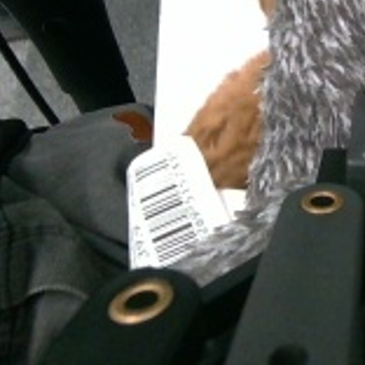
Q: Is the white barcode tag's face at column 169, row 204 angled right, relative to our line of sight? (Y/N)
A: N
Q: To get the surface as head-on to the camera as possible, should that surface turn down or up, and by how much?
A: turn it 23 degrees down
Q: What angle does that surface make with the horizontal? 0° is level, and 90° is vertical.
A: 2 degrees
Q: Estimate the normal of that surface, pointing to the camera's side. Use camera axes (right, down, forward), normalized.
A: x=-0.41, y=-0.39, z=-0.83
